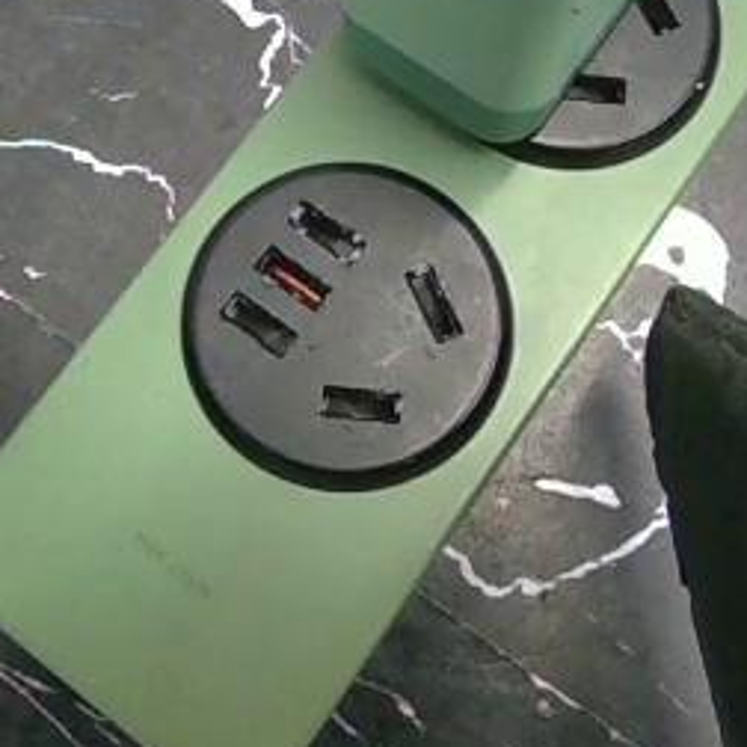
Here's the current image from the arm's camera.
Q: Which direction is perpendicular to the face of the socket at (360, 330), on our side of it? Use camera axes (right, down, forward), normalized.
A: x=0.02, y=-0.14, z=-0.99
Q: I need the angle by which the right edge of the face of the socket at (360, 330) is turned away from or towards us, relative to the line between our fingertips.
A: towards by 1 degree
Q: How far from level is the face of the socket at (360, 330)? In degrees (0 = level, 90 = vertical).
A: 0 degrees
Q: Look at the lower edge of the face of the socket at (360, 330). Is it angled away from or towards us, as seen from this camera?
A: towards
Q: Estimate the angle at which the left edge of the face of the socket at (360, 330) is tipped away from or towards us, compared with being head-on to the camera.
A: towards by 1 degree
